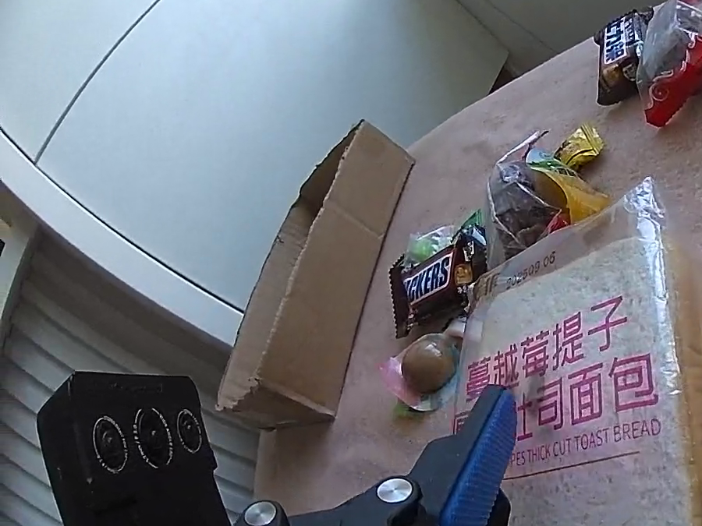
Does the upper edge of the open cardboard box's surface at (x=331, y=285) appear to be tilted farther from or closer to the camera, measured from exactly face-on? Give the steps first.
Normal (right, down, forward): [0.54, -0.28, -0.79]
Result: Farther
